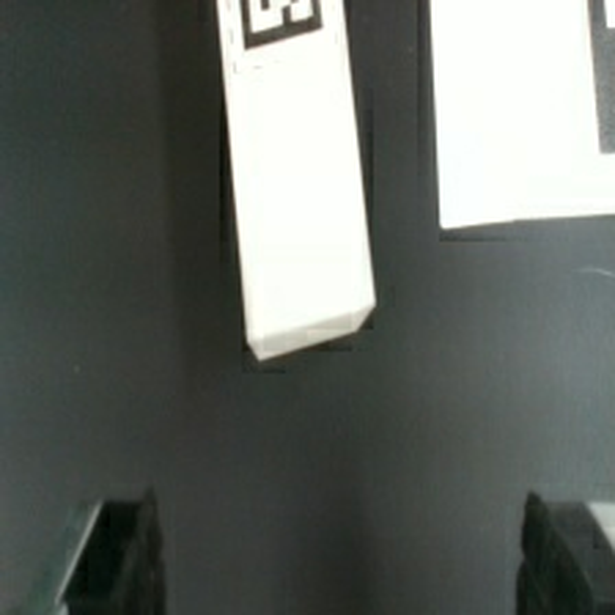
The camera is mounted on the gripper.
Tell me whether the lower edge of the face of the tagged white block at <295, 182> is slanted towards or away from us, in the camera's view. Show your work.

Normal (right, down, forward): [0.03, -0.16, -0.99]
Result: Towards us

